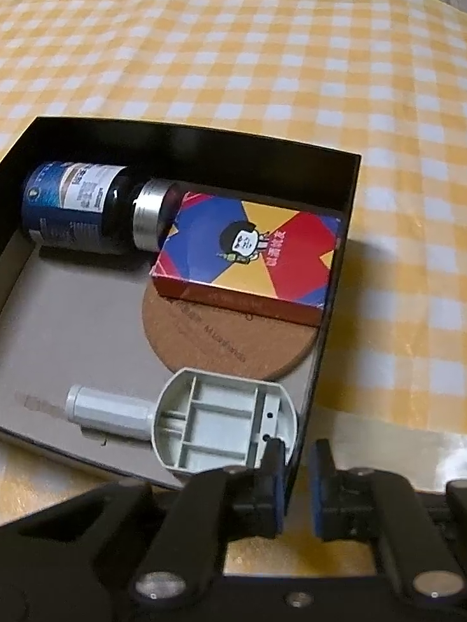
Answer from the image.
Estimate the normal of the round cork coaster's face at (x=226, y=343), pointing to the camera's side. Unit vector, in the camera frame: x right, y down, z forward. x=-0.15, y=-0.39, z=-0.91
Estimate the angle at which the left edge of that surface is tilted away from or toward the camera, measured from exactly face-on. 10 deg away
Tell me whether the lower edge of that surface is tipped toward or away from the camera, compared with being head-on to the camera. Toward
